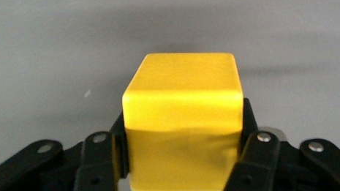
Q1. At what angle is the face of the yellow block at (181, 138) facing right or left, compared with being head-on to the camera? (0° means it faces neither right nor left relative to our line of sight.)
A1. 6 degrees left.

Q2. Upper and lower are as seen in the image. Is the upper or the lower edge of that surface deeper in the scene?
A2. Lower.

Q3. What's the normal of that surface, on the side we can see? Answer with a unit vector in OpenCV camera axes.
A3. [-0.12, 0.46, -0.88]

